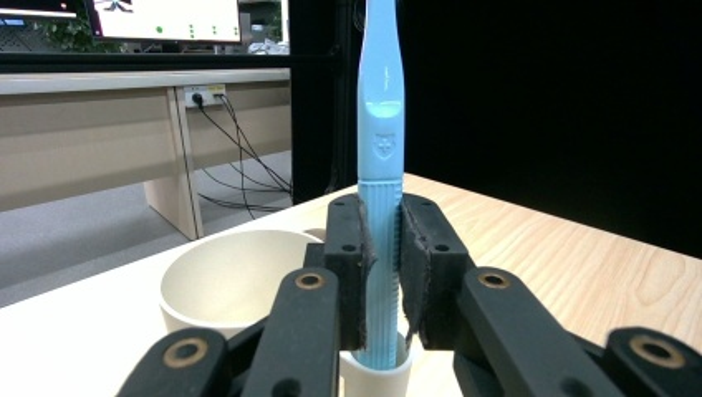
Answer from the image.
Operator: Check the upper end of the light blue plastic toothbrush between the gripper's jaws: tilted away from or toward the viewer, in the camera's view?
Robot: toward
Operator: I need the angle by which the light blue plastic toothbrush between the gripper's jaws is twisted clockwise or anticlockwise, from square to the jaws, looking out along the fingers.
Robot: 2 deg anticlockwise
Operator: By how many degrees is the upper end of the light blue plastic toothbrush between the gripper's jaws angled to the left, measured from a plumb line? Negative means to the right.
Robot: 5
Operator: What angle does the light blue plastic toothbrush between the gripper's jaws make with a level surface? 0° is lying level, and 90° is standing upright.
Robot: 77 deg
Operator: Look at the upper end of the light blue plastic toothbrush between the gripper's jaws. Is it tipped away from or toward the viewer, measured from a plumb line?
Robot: away
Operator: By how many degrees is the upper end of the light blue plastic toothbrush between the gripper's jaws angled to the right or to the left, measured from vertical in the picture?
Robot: 1 deg left
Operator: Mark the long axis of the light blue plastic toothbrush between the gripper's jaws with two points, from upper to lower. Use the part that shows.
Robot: [379, 0] and [384, 369]
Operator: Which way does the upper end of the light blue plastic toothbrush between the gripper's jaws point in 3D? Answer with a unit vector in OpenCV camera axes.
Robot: [-0.03, -0.98, -0.18]
